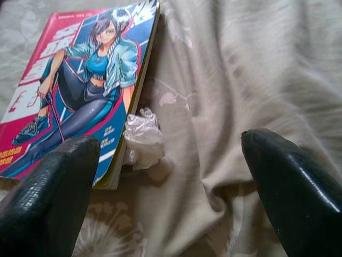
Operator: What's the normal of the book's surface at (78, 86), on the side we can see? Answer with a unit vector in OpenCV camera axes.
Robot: x=-0.25, y=-0.37, z=-0.90
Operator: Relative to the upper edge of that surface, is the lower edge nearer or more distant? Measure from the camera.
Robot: nearer
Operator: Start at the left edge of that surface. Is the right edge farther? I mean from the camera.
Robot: no
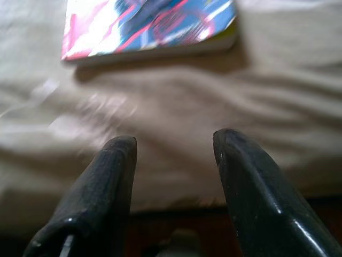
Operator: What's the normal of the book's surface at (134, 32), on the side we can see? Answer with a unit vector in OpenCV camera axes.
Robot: x=-0.16, y=-0.30, z=-0.94
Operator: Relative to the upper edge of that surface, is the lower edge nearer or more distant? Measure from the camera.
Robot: nearer
